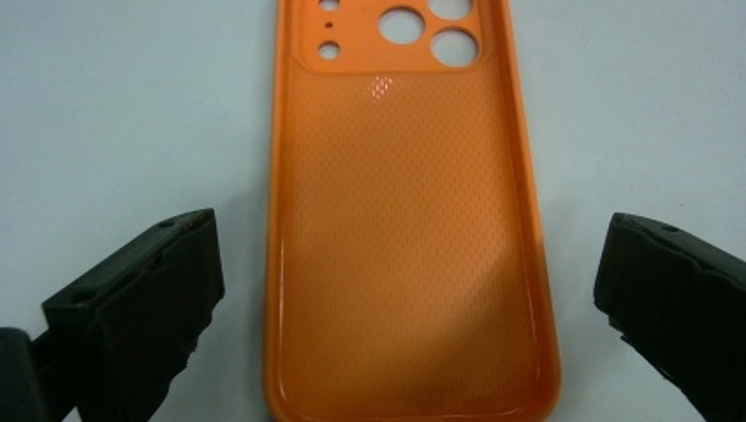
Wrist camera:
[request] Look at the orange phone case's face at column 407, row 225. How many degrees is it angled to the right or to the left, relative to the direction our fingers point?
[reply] 1° right
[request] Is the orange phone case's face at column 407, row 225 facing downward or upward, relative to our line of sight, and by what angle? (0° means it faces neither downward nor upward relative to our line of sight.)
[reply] 14° up
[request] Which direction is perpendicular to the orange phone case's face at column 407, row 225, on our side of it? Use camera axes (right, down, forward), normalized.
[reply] (0.02, -0.27, -0.96)
